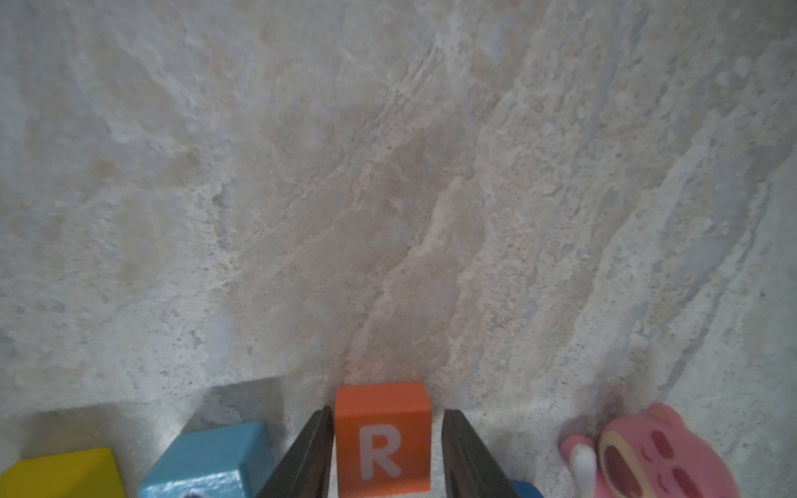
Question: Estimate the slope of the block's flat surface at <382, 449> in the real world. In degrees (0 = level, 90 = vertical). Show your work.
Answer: Normal (right, down, forward): [0.14, 0.10, -0.99]
Up: [0.15, 0.12, -0.98]
Result: 1°

